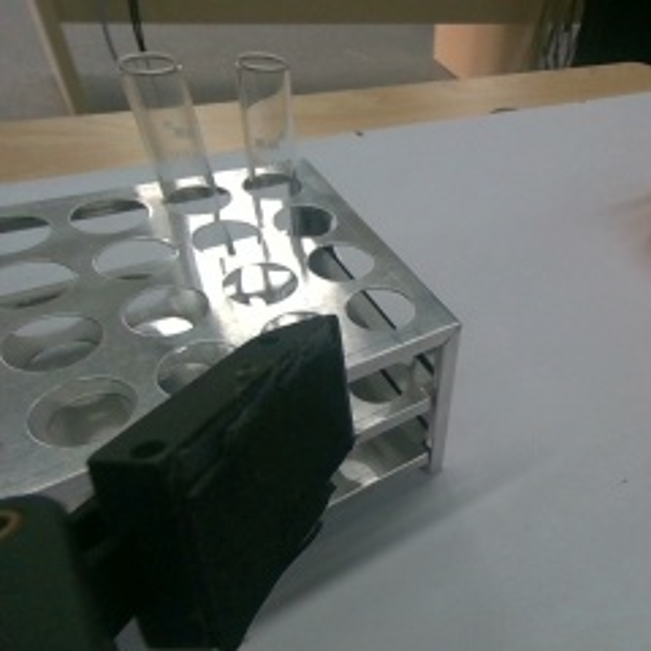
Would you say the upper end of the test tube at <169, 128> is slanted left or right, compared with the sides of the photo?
left
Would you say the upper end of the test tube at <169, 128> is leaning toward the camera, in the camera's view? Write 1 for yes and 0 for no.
1
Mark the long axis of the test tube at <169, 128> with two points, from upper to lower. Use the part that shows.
<143, 52> and <192, 197>
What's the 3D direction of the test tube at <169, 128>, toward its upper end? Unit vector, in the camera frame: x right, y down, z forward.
(-0.13, -0.72, -0.69)
